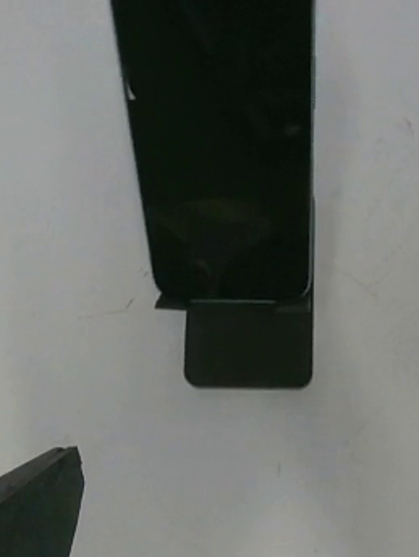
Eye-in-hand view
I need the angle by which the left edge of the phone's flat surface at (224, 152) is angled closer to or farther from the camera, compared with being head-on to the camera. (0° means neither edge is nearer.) 6 deg farther
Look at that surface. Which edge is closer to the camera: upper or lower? Upper
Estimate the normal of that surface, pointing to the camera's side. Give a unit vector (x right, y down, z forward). [-0.12, 0.47, -0.87]
